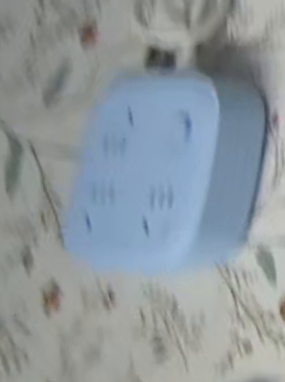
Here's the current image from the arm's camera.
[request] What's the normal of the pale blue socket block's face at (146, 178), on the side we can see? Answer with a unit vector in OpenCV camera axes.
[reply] (-0.82, -0.08, -0.57)
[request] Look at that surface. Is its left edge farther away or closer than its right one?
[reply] Farther away.
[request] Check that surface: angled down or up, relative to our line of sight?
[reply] Up.
